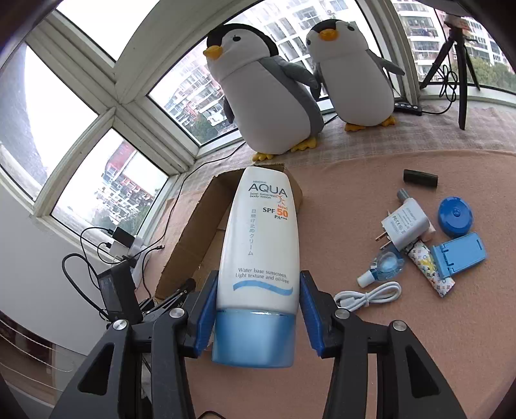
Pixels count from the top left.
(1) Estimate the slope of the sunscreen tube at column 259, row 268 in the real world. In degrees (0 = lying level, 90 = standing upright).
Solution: 1 degree.
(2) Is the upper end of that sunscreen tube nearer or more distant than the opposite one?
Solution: More distant.
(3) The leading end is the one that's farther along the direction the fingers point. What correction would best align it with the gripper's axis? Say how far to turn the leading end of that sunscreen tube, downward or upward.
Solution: Turn it down by 43 degrees.
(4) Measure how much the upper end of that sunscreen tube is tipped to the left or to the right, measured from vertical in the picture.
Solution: Right by 5 degrees.
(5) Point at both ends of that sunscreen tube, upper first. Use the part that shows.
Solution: column 267, row 166 and column 250, row 368
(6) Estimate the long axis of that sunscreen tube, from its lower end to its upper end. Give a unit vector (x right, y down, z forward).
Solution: x=0.08, y=-0.80, z=0.59
